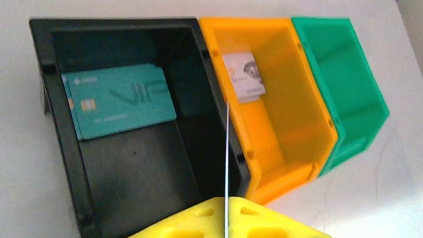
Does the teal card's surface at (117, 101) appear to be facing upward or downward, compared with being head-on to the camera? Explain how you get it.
Normal (right, down, forward): (0.45, -0.19, -0.87)
Result: Up
